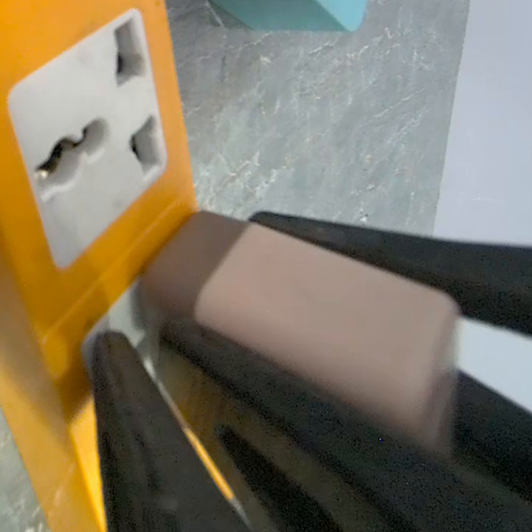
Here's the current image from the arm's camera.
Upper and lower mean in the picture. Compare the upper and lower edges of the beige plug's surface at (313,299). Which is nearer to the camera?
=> the lower edge
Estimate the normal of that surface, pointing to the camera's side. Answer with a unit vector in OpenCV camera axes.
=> x=0.00, y=-0.71, z=-0.71
